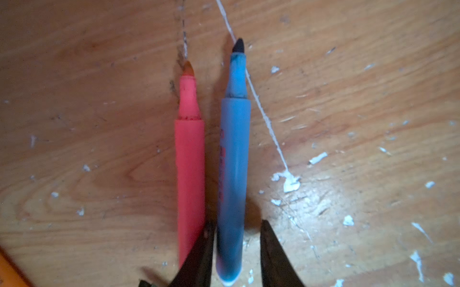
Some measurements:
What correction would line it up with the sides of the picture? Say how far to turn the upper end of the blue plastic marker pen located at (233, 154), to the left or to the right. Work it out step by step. Ends: upper (238, 38); lower (228, 286)
Result: turn it 2 degrees left
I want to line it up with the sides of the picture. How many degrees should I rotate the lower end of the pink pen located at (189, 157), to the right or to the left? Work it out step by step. Ends: lower (192, 265); upper (187, 61)
Result: turn it 1 degree left
